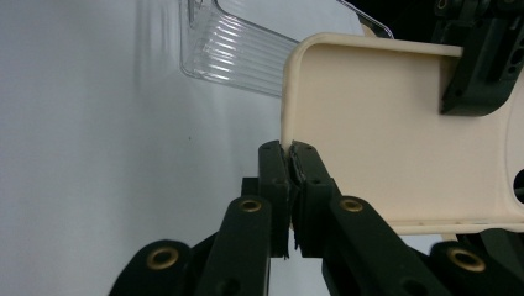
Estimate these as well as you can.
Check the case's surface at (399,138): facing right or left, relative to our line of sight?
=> Right.
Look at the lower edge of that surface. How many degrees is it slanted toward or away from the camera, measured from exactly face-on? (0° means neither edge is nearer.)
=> Away from the camera by 9°.
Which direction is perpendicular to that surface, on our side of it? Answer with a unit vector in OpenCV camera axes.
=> x=0.10, y=0.16, z=-0.98
